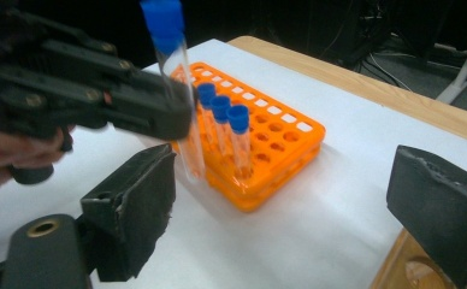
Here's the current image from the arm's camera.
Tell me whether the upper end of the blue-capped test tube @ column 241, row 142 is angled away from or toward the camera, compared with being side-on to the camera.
Toward the camera
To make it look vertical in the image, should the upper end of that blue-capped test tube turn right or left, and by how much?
Turn it right by 5 degrees
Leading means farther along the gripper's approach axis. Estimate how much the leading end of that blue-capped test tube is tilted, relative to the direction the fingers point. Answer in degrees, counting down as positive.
60
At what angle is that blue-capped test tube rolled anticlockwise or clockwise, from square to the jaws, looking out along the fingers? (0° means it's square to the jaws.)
Anticlockwise by 2 degrees
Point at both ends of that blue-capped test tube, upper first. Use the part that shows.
column 237, row 105 and column 244, row 179
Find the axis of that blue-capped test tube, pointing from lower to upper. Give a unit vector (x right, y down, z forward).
x=-0.09, y=-0.68, z=-0.73
